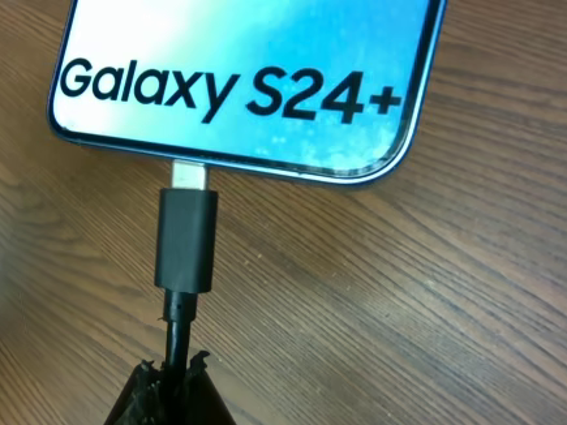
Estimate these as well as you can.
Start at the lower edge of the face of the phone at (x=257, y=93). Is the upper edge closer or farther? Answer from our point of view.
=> farther
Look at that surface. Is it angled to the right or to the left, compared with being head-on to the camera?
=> to the left
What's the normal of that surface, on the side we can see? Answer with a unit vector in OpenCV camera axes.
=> [-0.15, -0.16, -0.98]
